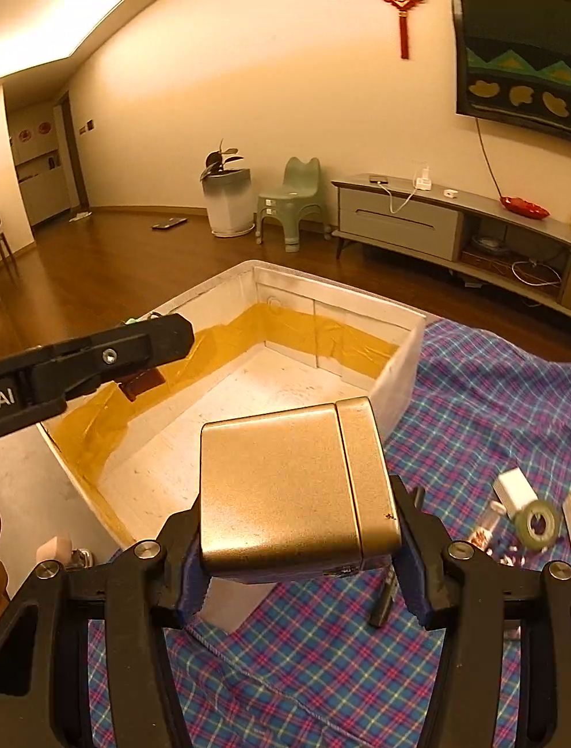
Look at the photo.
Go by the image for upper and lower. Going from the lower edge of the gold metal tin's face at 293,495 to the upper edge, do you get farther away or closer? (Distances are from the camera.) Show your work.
Normal (right, down, forward): x=-0.21, y=-0.59, z=-0.78
Result: farther away

